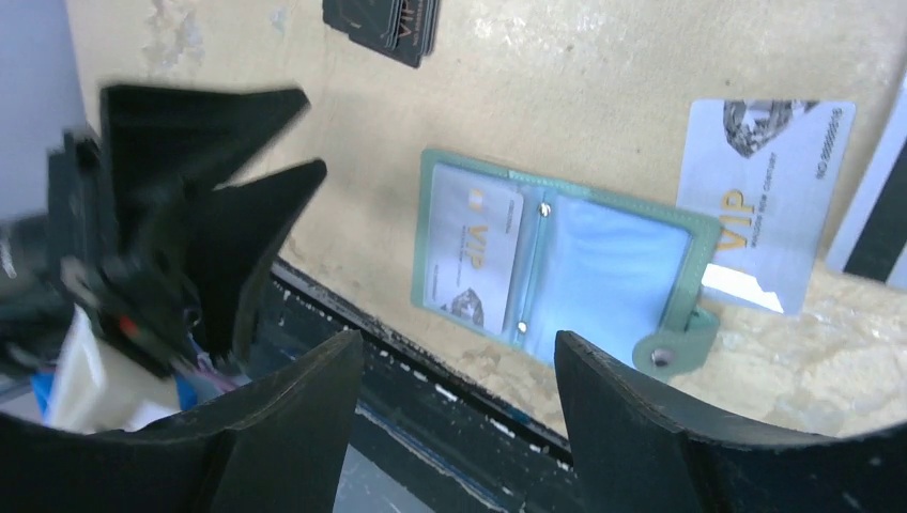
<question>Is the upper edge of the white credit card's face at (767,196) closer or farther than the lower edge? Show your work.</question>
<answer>Normal (right, down, forward): x=-0.57, y=0.28, z=-0.77
Result: closer</answer>
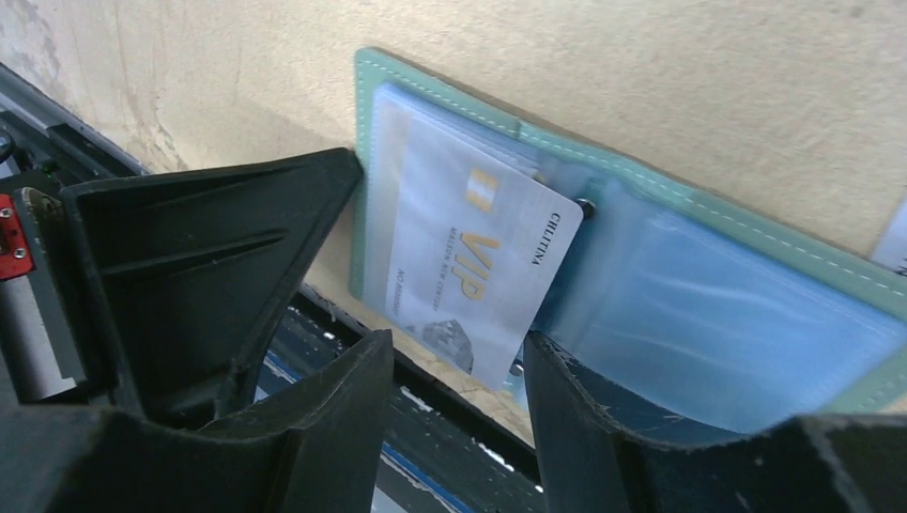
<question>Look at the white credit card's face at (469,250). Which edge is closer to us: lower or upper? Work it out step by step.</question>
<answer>Normal (right, down, forward): x=-0.60, y=0.43, z=-0.67
Result: upper</answer>
